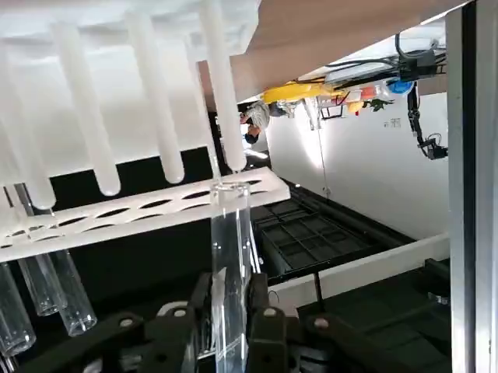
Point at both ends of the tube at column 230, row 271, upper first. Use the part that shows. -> column 231, row 182 and column 229, row 372
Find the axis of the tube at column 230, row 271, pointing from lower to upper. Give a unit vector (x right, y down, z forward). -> (0.01, -1.00, -0.03)
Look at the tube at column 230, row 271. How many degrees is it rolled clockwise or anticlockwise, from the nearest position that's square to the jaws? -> 1 deg clockwise.
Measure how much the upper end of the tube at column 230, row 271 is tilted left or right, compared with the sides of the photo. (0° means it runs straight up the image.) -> 0 deg.
